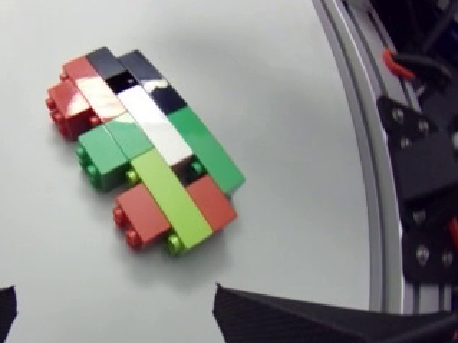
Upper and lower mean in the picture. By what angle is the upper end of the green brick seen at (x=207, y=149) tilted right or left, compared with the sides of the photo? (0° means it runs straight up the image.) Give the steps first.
Ends: upper (x=176, y=109); lower (x=236, y=189)
Result: 37° left
